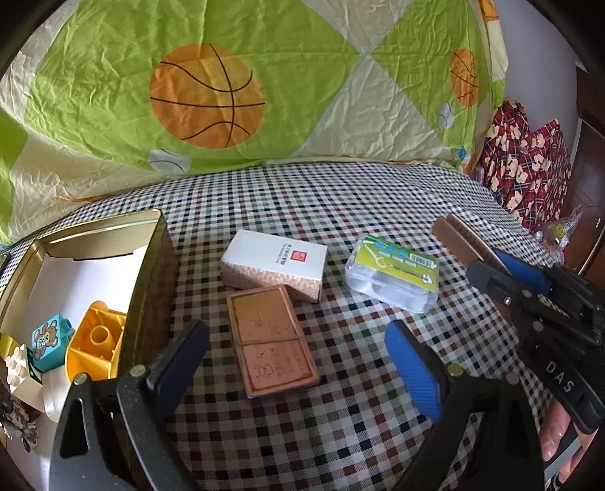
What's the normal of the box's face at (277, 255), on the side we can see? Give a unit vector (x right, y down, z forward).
x=0.08, y=-0.76, z=-0.65

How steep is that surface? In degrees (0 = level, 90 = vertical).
0 degrees

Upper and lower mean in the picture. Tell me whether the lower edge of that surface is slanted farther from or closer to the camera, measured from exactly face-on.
closer to the camera

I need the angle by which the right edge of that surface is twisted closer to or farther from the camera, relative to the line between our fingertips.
2 degrees farther from the camera

